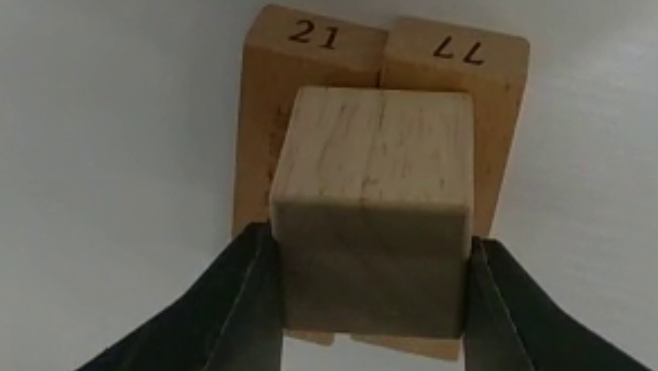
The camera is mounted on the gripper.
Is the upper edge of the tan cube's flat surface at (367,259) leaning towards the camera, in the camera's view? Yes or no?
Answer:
yes
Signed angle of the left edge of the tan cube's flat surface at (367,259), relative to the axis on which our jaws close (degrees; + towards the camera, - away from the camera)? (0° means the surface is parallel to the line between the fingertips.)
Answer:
-4
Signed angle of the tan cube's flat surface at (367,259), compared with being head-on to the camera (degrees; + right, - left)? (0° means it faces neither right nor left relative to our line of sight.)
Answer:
-6
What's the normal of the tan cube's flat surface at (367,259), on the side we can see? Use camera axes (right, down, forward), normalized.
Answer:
[-0.12, 0.59, -0.80]
